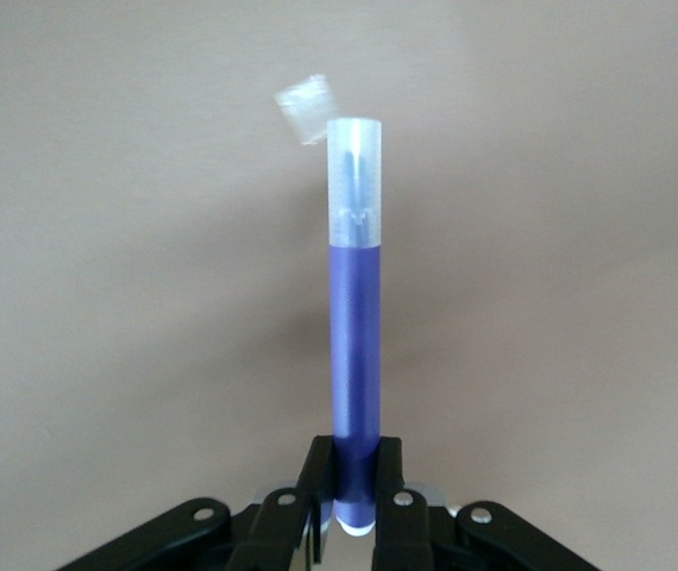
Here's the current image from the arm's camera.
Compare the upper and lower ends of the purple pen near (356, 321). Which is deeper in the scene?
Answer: Lower.
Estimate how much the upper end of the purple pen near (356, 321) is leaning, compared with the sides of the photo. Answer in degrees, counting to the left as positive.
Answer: 1
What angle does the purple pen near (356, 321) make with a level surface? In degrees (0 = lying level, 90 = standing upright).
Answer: 5°.
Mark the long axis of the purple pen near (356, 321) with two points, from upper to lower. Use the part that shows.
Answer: (354, 118) and (358, 534)
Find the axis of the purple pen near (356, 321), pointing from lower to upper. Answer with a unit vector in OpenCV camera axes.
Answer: x=-0.02, y=-0.98, z=-0.19
